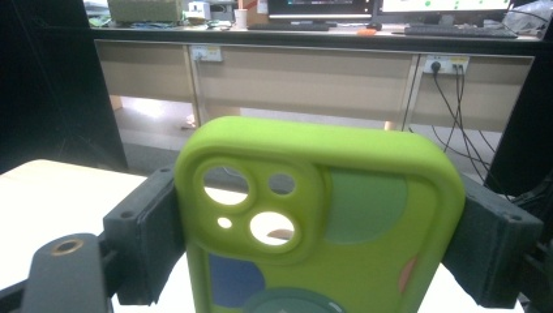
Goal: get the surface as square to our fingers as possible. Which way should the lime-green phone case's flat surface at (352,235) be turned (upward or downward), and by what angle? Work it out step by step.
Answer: Normal (right, down, forward): [-0.11, 0.37, -0.92]
Fingers: [0.00, -0.31, 0.95]
Result: turn it 4° up
